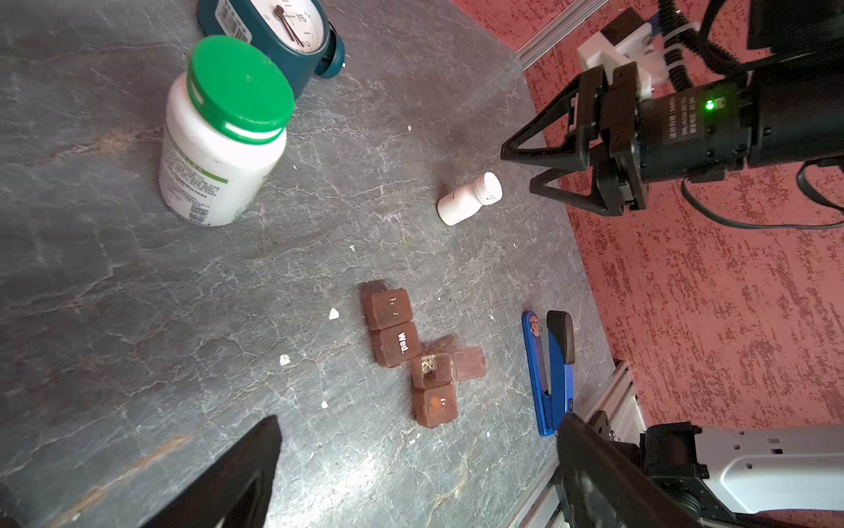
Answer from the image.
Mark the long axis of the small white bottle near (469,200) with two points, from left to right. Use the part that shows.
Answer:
(440,217) and (499,181)
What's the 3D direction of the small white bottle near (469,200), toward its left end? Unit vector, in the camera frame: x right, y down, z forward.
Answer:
[-0.68, 0.31, 0.67]
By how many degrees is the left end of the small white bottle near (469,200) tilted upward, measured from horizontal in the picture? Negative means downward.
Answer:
-31
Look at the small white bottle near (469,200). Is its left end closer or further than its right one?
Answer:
further
